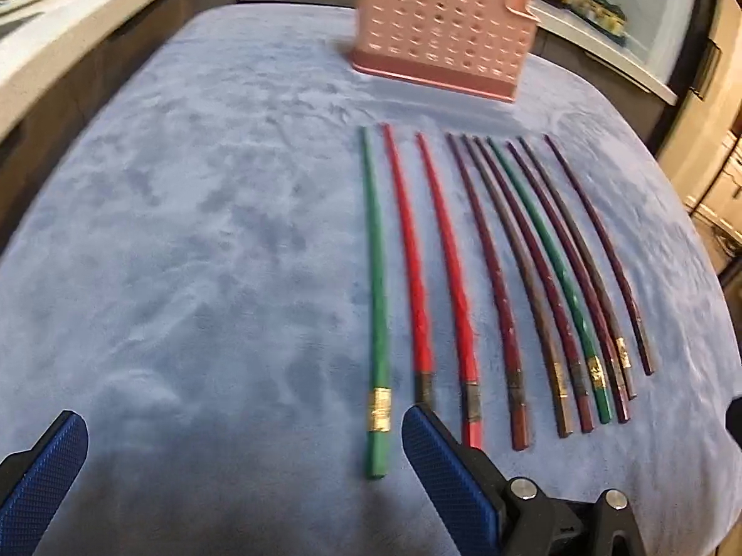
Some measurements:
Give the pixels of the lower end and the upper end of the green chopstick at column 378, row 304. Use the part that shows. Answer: column 374, row 479 and column 362, row 128
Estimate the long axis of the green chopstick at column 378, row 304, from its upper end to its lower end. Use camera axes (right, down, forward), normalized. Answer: [0.03, 0.81, -0.58]
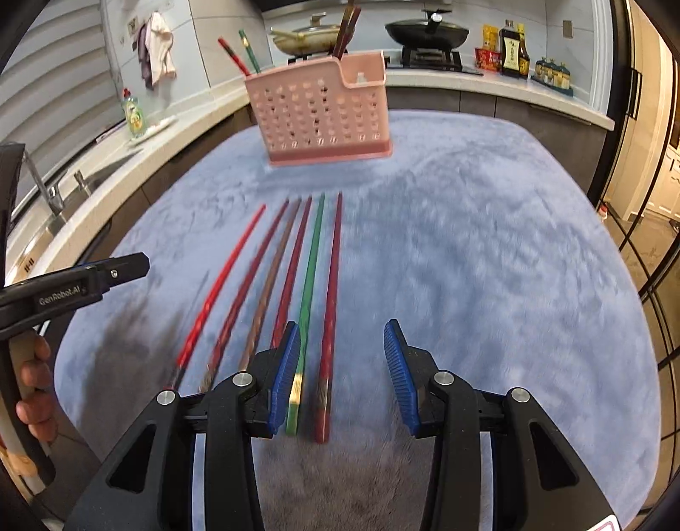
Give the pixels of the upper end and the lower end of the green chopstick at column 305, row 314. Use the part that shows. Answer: column 322, row 193 and column 293, row 435
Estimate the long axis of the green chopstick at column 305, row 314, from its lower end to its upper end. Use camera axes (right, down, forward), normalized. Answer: [0.03, -0.74, 0.68]
